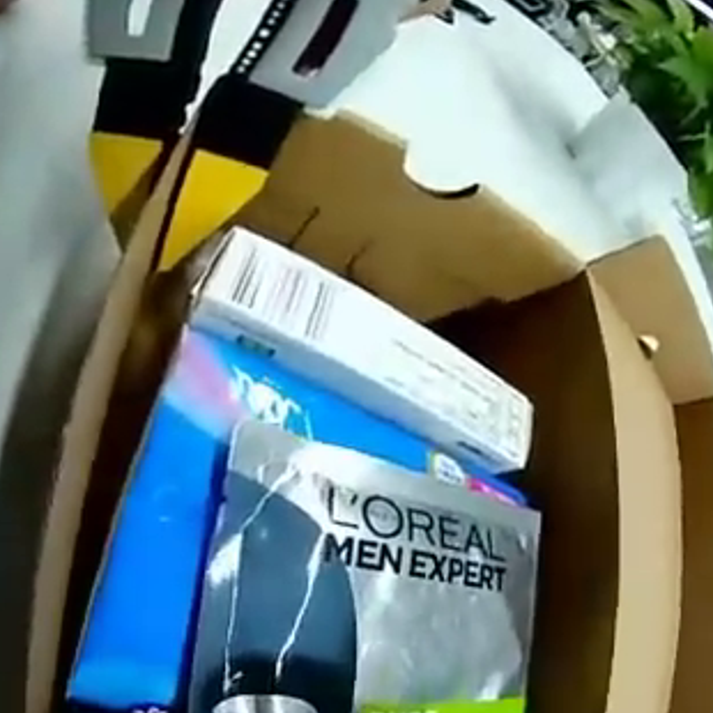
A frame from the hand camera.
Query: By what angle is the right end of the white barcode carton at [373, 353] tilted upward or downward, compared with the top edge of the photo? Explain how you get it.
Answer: Ends: right [532, 452]; left [205, 270]
Result: 29° down
